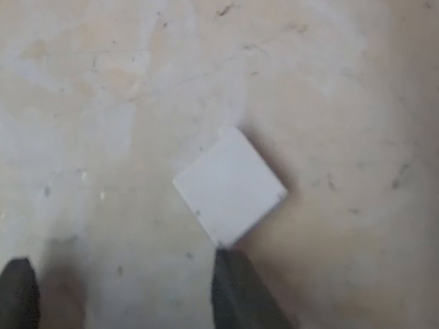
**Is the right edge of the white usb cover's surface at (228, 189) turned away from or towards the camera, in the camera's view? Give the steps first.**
Normal (right, down, forward): [0.14, -0.05, -0.99]
Result: Away

